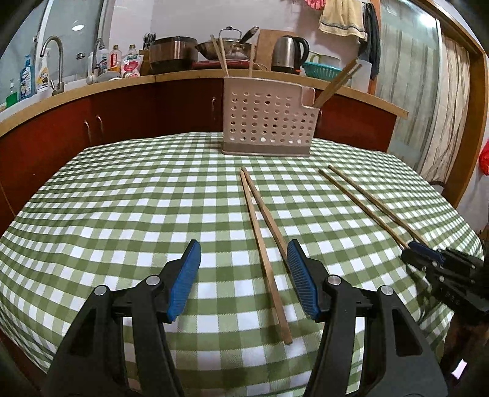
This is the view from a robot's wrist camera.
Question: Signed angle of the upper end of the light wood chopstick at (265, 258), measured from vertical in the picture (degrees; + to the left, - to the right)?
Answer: 16

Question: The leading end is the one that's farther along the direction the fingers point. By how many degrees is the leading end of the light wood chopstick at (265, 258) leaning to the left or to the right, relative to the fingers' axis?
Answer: Left by 9°.

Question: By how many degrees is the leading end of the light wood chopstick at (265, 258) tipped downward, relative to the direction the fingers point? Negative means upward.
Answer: -21

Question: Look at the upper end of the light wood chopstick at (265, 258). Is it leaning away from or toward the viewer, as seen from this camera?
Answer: Away.

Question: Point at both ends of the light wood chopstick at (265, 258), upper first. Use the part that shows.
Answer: (240, 171) and (289, 344)

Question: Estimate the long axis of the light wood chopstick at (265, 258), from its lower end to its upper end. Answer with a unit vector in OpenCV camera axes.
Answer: x=-0.15, y=-0.60, z=0.79

